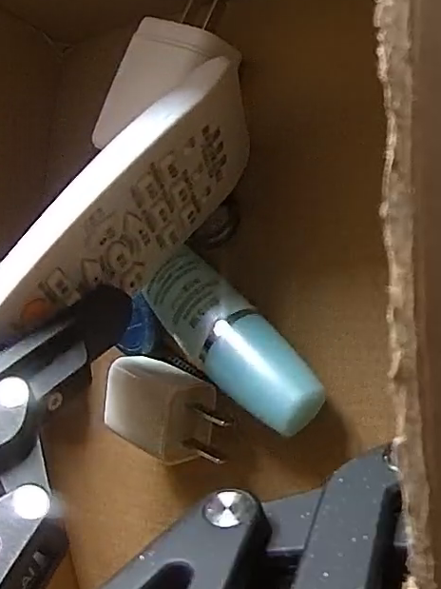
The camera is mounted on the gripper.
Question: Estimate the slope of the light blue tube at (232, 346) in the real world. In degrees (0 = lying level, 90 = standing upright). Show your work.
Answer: Ends: upper (161, 265); lower (308, 422)
Axis, lower to upper (right, down, forward): (-0.63, -0.66, 0.42)
Up: (-0.59, -0.01, -0.80)
Result: 3 degrees

